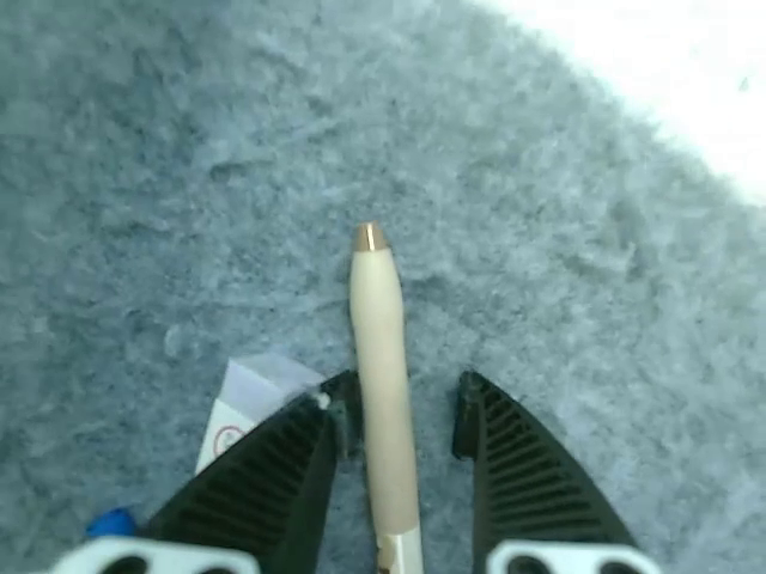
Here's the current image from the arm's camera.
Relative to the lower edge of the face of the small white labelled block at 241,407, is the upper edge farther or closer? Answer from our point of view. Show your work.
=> Normal (right, down, forward): (-0.26, 0.11, -0.96)
Result: Closer
